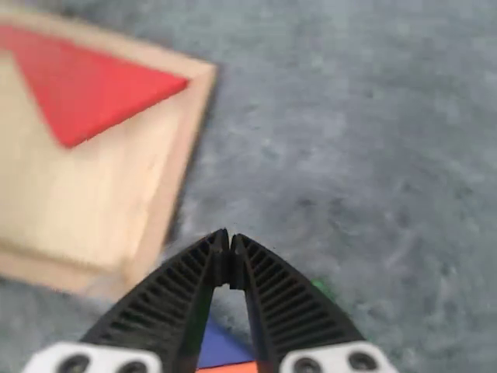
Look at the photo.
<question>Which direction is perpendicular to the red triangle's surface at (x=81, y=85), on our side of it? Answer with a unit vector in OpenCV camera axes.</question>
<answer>x=0.03, y=-0.08, z=-1.00</answer>
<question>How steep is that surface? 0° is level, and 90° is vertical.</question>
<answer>1°</answer>
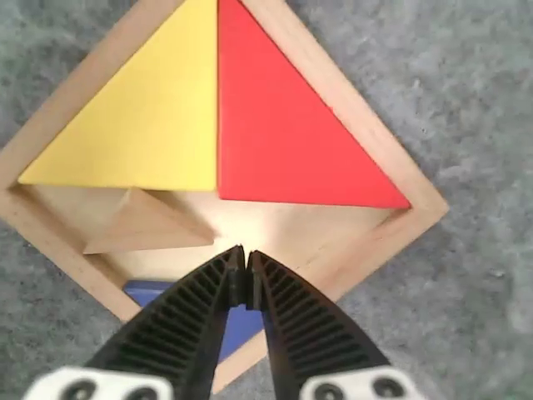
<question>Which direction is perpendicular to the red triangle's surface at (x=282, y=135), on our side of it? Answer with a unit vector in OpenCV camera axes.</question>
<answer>x=0.04, y=0.22, z=-0.98</answer>
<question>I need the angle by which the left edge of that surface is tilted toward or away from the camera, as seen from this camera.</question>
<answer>5° toward</answer>
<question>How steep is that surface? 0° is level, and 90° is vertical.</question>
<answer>3°</answer>
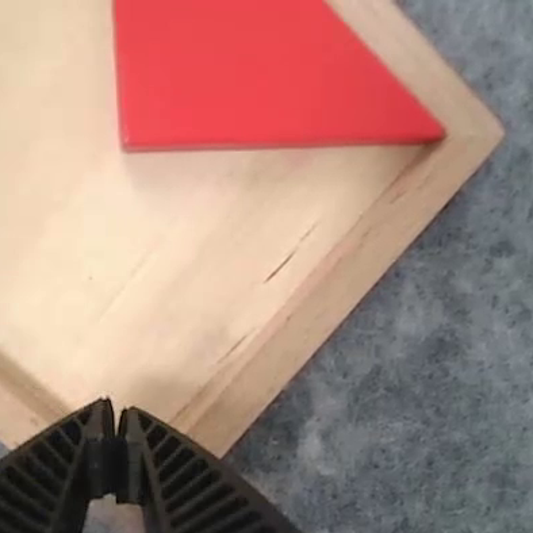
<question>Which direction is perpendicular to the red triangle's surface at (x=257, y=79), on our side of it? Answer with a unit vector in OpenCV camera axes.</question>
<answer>x=0.28, y=0.01, z=-0.96</answer>
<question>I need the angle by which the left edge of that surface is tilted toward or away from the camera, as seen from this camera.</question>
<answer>15° toward</answer>
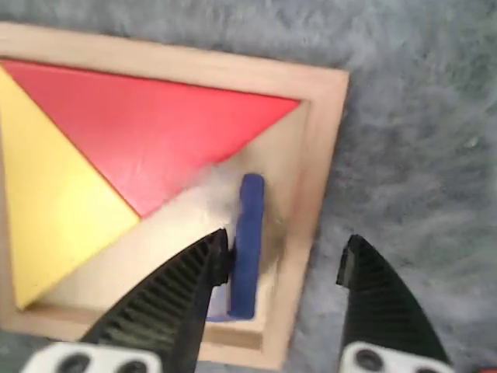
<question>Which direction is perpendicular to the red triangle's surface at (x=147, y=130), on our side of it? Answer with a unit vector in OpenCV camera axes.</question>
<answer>x=-0.06, y=0.29, z=-0.96</answer>
